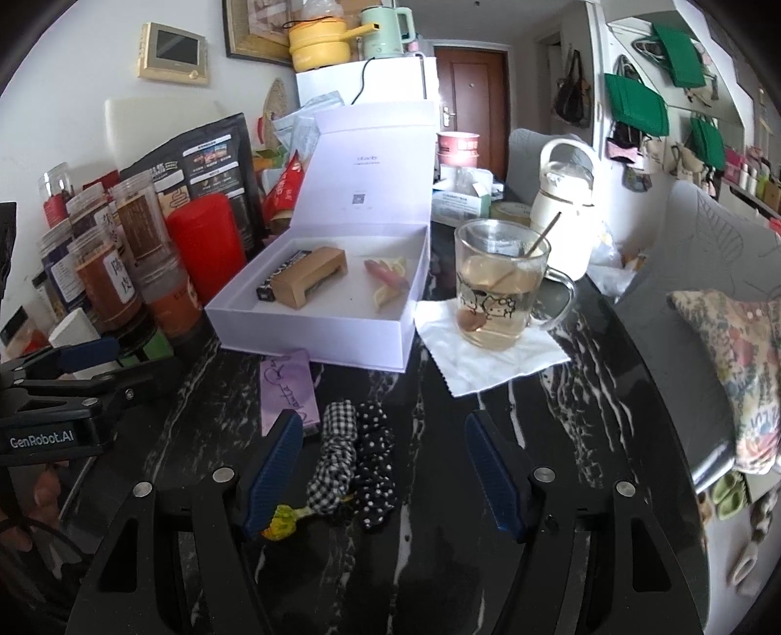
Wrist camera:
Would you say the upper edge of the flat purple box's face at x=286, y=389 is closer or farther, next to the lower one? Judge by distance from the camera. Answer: farther
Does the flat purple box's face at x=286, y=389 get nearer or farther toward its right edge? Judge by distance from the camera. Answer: nearer
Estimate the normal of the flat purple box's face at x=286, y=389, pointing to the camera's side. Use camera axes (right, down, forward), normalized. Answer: [-0.09, -0.77, -0.63]
